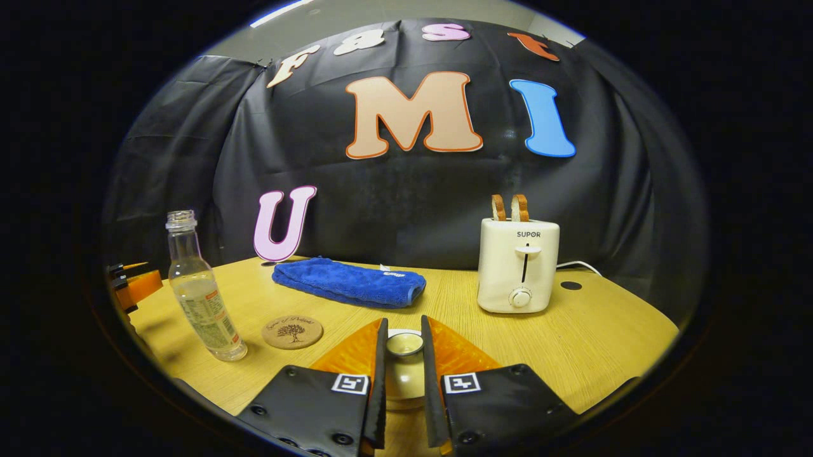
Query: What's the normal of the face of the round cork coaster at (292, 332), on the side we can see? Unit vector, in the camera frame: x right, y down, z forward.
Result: x=-0.01, y=-0.99, z=-0.11
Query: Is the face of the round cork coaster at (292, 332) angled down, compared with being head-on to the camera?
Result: No
